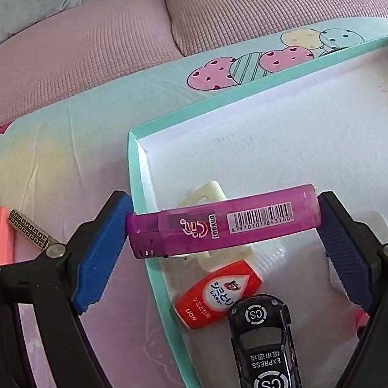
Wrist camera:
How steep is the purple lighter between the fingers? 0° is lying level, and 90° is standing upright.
4°
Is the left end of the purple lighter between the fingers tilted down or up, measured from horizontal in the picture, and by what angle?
Down by 11°
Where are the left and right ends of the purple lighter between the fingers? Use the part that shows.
(127, 240) and (319, 203)
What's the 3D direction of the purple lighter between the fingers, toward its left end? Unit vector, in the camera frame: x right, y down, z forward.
x=-0.98, y=0.18, z=0.12
